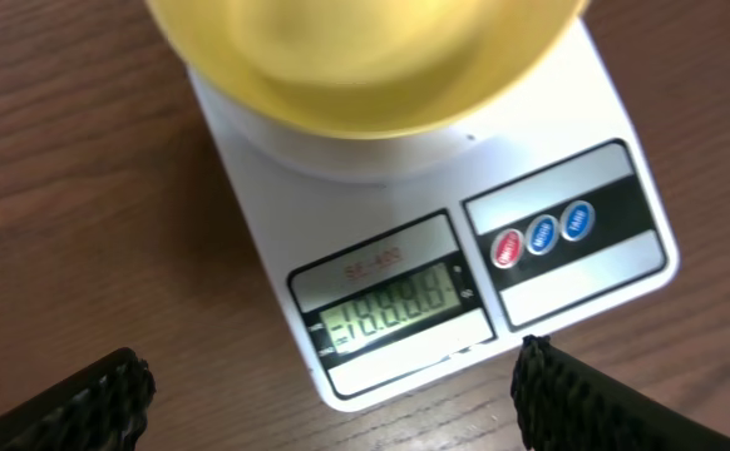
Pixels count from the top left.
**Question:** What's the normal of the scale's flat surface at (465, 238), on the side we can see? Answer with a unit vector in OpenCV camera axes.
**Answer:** x=0.09, y=0.04, z=-1.00

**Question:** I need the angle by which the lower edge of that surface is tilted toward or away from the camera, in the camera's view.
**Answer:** Away from the camera by 4 degrees

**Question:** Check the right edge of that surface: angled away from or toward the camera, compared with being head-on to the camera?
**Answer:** Away from the camera

